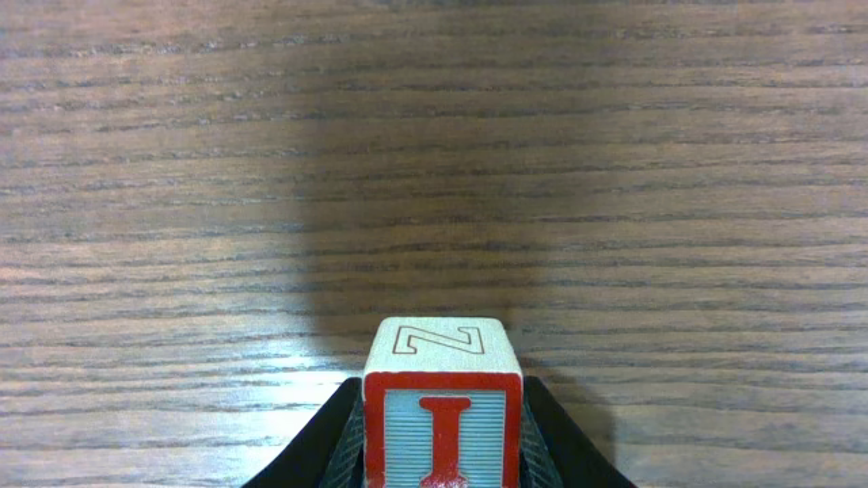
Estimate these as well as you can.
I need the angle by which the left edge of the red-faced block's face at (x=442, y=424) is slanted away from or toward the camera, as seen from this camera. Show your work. Normal (right, down, forward): x=0.00, y=0.10, z=-0.99
Result: 1° toward
